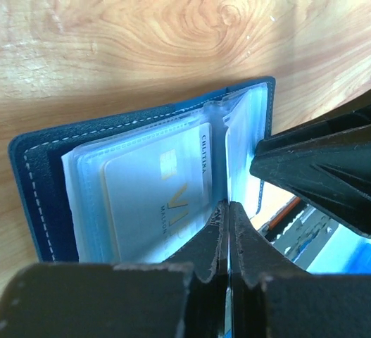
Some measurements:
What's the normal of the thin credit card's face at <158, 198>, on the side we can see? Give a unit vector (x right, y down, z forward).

[0.69, 0.22, -0.69]

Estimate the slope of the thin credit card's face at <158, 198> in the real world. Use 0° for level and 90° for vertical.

6°

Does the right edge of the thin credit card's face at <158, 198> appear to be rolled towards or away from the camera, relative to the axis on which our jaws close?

away

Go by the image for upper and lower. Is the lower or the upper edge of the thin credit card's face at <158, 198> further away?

lower

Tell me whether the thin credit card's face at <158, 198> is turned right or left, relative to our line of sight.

right

